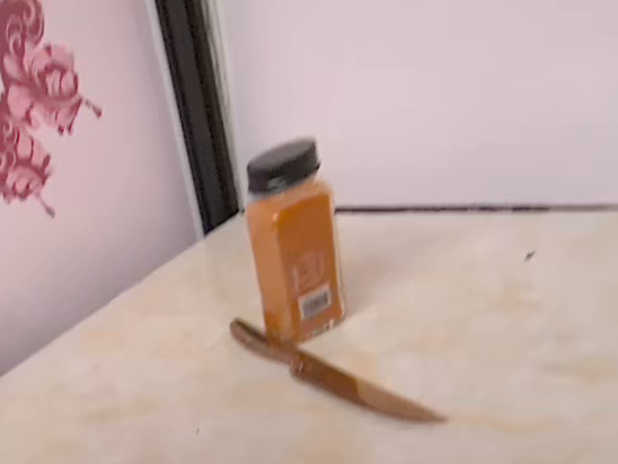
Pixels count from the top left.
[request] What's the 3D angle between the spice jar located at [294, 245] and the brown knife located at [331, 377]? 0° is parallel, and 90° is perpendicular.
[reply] 85 degrees
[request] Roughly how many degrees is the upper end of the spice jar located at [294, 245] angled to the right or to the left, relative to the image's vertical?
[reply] 9 degrees to the left
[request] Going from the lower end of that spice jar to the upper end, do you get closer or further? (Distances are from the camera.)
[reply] closer
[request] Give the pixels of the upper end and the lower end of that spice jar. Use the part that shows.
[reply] [279, 144] and [309, 338]
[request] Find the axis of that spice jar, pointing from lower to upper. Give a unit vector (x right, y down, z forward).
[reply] x=-0.22, y=-0.94, z=-0.26
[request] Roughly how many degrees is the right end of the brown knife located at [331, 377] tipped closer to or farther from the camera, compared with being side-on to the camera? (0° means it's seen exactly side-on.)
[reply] 49 degrees closer to the camera
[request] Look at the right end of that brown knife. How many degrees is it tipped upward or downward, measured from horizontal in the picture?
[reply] 25 degrees downward
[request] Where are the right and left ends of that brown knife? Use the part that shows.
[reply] [439, 428] and [228, 328]
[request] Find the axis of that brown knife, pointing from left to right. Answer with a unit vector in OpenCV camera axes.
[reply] x=0.58, y=0.17, z=-0.80
